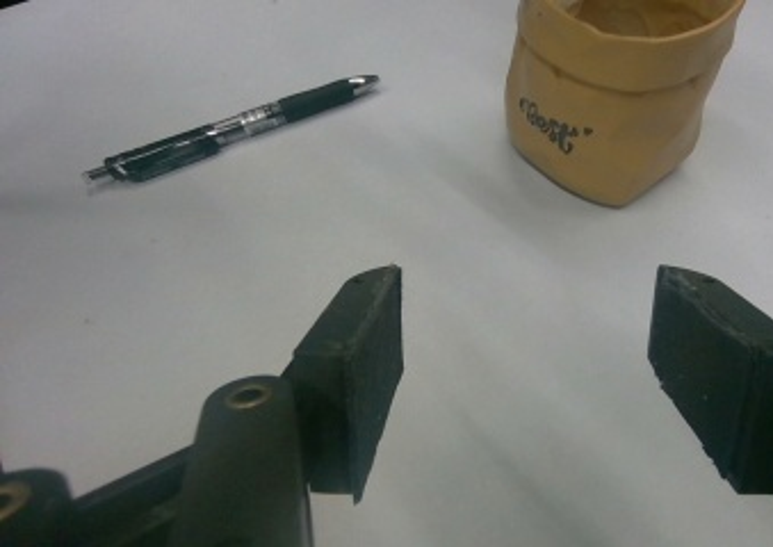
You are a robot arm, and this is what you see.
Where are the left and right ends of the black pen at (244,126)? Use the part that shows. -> (87,183) and (377,77)
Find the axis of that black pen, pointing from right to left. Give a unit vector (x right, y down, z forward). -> [-0.89, 0.44, -0.11]
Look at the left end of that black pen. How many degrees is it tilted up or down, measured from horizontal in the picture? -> 20° down
